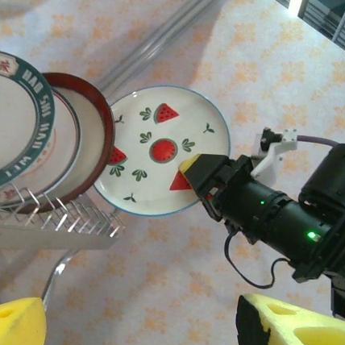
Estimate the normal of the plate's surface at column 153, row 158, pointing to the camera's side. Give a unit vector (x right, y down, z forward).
[-0.14, -0.41, -0.90]
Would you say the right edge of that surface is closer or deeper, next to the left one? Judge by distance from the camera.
closer
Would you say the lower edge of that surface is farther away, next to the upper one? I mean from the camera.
nope
